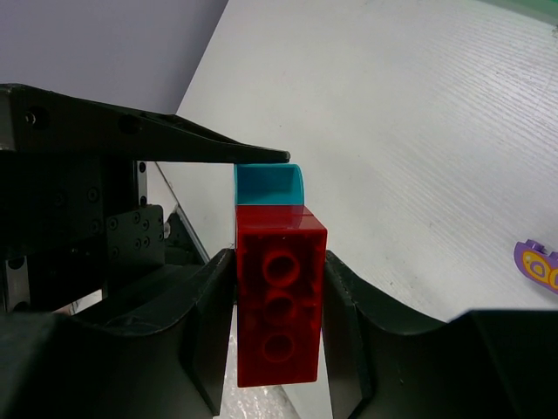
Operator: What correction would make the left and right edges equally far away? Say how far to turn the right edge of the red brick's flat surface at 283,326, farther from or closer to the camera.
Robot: turn it closer to the camera by 7°
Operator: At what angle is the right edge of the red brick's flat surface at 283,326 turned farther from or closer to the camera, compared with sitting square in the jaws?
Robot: farther from the camera by 6°
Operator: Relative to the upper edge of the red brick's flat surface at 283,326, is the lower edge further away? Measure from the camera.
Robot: yes
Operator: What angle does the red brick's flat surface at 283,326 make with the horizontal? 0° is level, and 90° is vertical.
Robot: 51°
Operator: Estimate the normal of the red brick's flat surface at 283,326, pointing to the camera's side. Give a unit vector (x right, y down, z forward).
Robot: (0.09, 0.17, -0.98)
